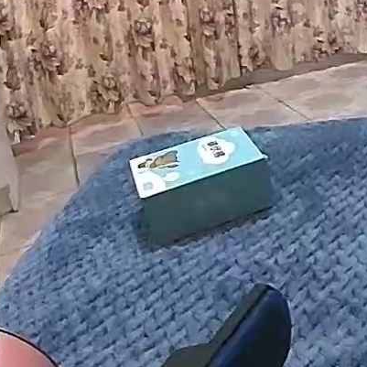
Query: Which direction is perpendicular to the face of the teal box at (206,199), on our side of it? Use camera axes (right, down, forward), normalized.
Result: (0.19, 0.37, -0.91)
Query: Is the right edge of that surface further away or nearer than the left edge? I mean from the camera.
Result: Further away
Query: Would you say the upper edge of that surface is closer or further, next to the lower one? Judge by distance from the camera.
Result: Closer
